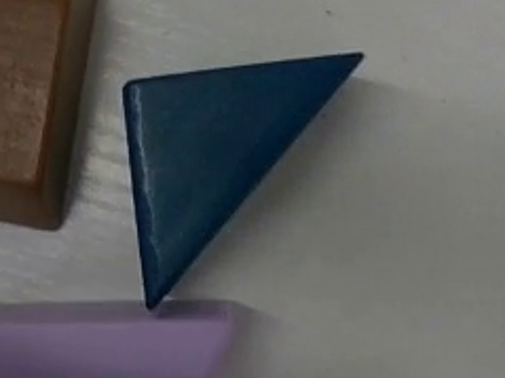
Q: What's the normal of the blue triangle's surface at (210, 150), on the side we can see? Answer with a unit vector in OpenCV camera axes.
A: x=0.02, y=-0.01, z=-1.00
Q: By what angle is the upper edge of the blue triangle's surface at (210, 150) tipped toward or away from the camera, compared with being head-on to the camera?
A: Away from the camera by 3 degrees.
